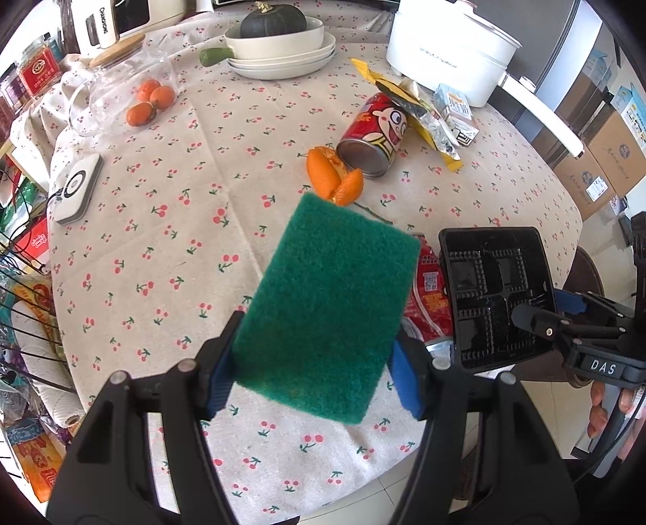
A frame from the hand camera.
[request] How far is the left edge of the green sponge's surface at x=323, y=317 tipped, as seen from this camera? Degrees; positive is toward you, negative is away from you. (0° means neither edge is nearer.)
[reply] 6
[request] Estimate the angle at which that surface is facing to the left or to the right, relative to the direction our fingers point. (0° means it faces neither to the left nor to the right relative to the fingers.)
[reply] Right by 4°.
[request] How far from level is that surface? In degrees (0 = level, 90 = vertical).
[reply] 7°.
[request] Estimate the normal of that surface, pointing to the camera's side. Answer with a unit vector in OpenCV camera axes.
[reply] x=0.11, y=-0.24, z=-0.96
